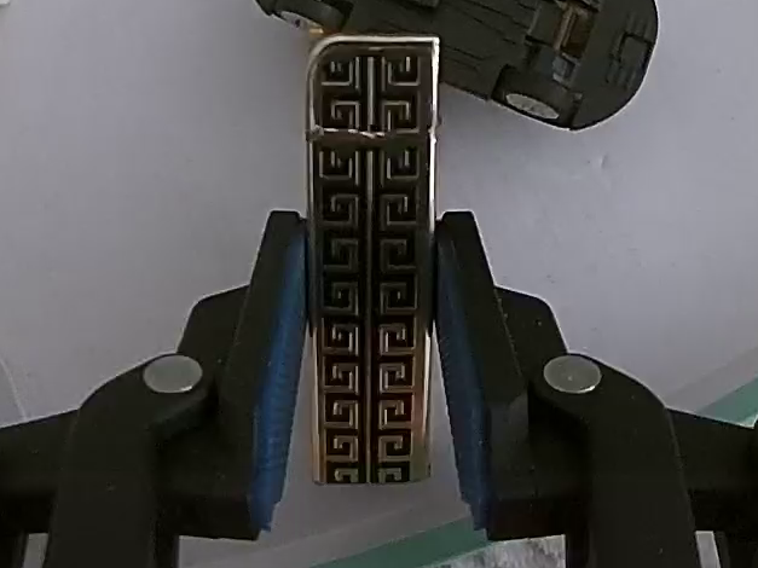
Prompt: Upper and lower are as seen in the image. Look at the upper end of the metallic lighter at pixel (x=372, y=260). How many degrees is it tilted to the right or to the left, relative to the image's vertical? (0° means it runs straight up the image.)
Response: to the right by 1 degree

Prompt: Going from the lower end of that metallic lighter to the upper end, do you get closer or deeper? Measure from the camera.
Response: closer

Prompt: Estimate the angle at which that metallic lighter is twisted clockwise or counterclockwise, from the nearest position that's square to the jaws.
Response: 0 degrees

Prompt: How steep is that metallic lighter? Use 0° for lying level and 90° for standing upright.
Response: 16 degrees

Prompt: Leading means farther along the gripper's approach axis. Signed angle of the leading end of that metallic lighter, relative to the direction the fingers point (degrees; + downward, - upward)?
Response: -73

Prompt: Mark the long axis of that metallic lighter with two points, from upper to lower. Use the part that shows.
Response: (x=374, y=35) and (x=370, y=483)

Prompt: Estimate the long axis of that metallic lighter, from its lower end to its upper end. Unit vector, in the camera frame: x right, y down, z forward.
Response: [0.01, -0.96, -0.28]

